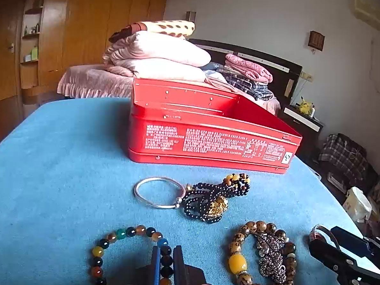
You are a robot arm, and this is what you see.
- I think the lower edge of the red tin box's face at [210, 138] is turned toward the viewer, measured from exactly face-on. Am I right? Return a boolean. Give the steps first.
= Normal (right, down, forward): [0.24, 0.44, -0.87]
Result: False
